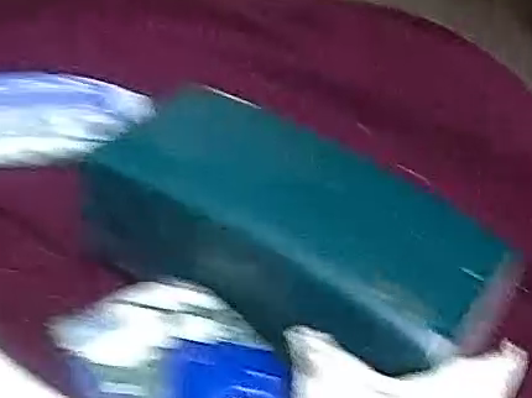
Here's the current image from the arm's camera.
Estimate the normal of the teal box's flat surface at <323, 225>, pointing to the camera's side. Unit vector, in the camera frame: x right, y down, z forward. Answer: [0.14, -0.82, -0.55]
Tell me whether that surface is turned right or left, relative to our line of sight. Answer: Right
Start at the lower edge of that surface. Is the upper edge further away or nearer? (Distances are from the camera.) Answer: Further away
